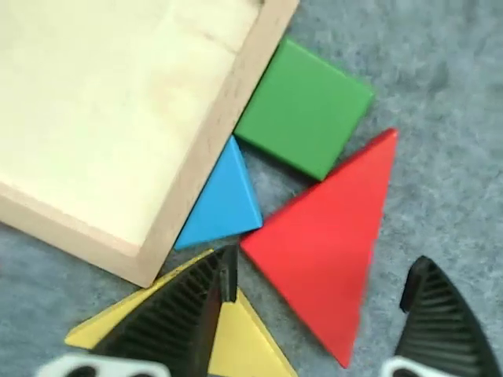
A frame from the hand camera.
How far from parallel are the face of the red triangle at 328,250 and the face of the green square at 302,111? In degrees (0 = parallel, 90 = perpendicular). 1°.
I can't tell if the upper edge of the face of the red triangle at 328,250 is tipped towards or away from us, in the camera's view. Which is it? Towards.
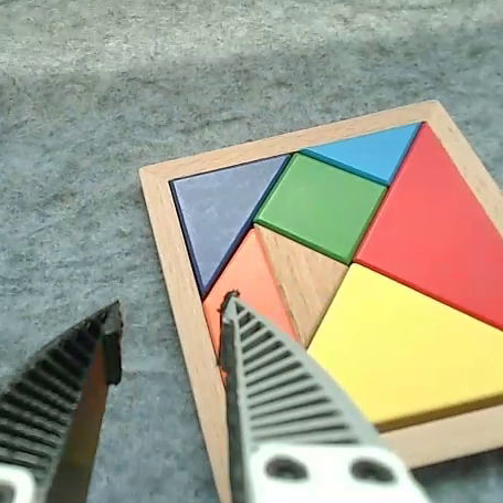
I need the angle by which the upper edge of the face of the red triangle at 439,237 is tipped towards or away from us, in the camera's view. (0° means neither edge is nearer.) 33° away.
